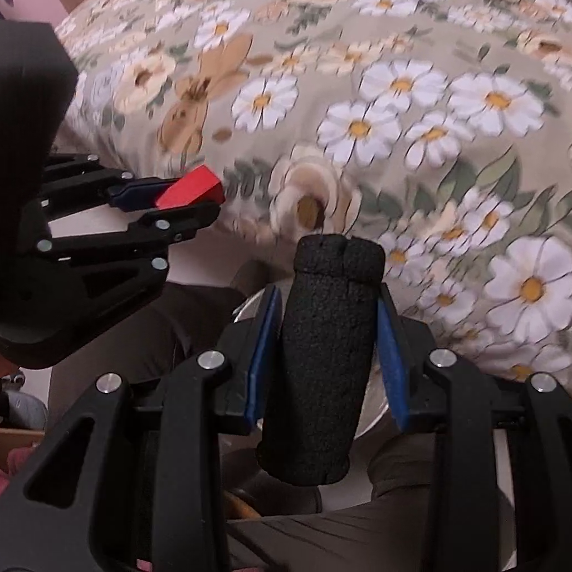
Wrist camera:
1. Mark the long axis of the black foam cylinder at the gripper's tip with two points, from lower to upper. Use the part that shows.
(299,486) and (344,235)
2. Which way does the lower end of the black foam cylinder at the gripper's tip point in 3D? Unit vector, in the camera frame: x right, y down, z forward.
[-0.19, 0.97, -0.13]
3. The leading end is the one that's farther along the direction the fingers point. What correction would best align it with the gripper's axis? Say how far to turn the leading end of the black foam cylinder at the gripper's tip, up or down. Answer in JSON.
{"turn": "down", "degrees": 54}
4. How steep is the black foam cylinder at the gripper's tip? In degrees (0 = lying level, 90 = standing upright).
6 deg
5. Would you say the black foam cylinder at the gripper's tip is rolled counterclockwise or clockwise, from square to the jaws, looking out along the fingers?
clockwise
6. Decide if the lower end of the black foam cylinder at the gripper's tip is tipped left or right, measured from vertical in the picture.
left
